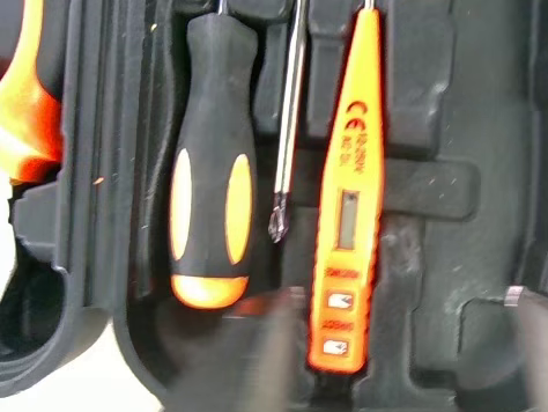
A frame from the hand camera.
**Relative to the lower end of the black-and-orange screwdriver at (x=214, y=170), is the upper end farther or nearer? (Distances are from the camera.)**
Farther.

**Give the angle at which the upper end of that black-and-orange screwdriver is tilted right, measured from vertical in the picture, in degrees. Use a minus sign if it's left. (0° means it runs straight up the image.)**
4

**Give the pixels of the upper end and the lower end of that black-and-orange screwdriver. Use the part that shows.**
(x=224, y=14) and (x=205, y=309)

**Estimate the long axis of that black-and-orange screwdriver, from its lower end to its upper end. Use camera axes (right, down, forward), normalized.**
(0.07, -0.98, 0.17)

